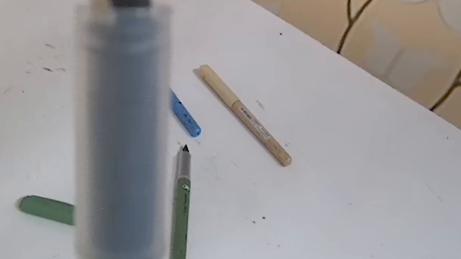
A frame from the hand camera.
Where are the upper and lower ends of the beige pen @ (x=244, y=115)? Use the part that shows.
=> (x=199, y=66) and (x=290, y=165)
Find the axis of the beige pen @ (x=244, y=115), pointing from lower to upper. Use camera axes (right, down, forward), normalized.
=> [-0.61, -0.67, 0.42]
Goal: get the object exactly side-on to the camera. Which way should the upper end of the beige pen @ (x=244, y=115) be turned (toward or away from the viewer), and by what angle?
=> turn it toward the viewer by 26 deg
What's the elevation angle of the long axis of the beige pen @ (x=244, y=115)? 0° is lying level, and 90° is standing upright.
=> 0 deg
